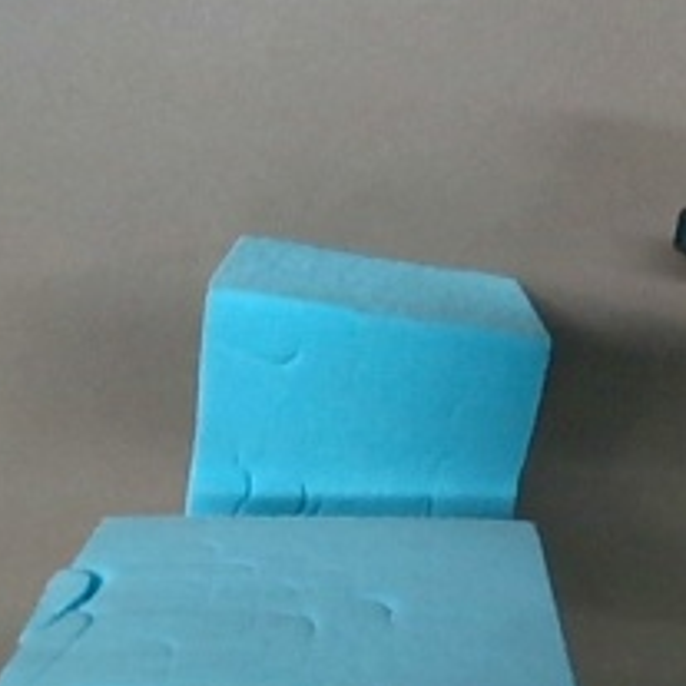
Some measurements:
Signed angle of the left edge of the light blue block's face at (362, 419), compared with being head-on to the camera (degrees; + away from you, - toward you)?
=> -3
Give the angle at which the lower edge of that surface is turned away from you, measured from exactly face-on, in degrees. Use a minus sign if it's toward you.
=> 11
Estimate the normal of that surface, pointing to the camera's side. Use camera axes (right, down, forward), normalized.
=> (0.03, 0.13, -0.99)
